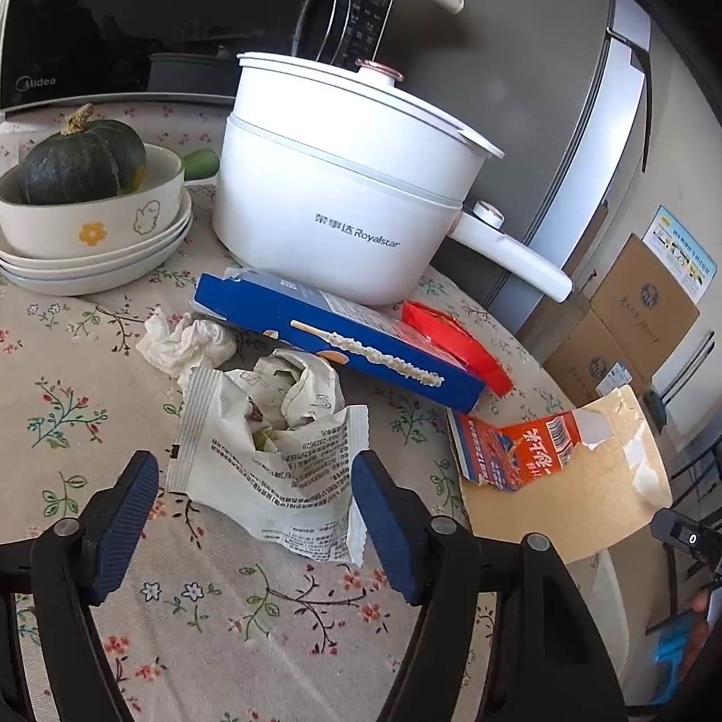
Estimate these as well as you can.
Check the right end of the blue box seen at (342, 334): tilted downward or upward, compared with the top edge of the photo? Downward
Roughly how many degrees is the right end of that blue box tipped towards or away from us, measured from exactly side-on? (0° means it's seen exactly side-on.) 19 degrees away from us
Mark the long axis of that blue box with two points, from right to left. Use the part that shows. (481, 394) and (199, 281)
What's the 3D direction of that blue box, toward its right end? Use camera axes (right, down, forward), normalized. (0.88, 0.34, 0.34)
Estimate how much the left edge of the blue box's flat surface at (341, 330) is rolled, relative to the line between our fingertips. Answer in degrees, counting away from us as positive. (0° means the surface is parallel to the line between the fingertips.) 1
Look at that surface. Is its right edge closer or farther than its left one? Farther
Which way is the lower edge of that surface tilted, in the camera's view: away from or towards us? Away from us
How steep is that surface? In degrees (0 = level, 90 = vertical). 56 degrees
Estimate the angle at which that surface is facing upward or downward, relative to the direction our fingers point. 2 degrees upward
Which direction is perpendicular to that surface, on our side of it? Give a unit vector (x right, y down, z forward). (0.27, 0.22, -0.94)
